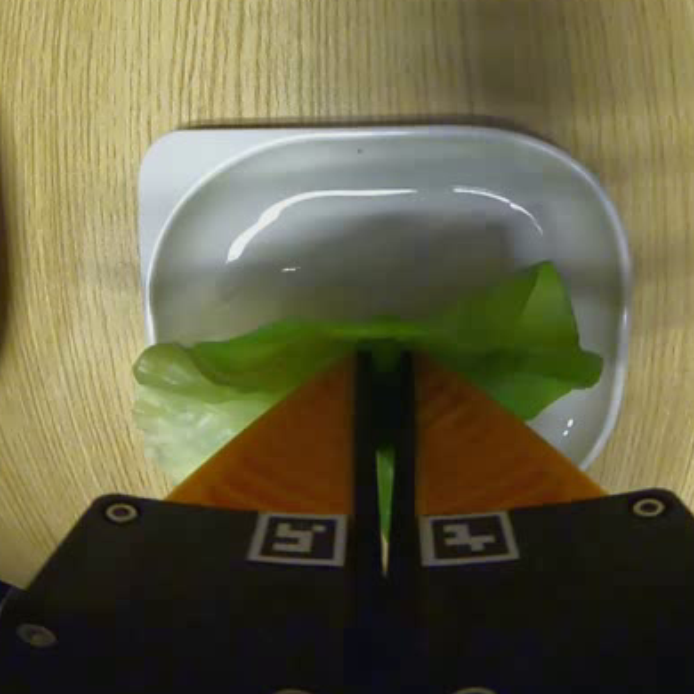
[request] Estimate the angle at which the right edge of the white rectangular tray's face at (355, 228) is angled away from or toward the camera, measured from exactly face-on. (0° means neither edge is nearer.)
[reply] toward by 7°
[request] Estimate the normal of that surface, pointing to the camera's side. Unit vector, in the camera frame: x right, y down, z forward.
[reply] x=-0.13, y=0.30, z=-0.94
